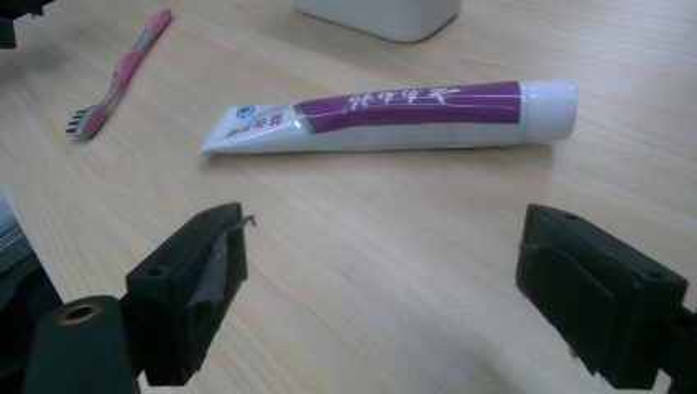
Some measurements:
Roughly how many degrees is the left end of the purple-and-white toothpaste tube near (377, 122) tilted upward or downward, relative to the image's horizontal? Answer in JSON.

{"direction": "down", "degrees": 4}

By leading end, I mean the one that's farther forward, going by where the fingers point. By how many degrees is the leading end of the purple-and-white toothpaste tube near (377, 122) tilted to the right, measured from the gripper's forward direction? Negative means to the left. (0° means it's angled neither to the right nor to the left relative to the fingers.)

-73

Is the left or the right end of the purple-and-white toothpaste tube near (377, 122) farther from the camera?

left

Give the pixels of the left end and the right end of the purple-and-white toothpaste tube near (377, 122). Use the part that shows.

(196, 134) and (576, 109)

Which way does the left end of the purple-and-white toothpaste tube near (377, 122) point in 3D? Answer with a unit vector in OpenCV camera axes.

(-0.95, 0.00, 0.30)

